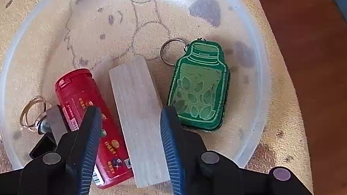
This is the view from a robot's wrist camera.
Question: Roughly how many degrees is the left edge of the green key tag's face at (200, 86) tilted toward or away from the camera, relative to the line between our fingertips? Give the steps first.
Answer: Normal (right, down, forward): [-0.14, -0.21, -0.97]
Line between the fingertips: [0.99, -0.01, 0.17]
Result: 18 degrees away

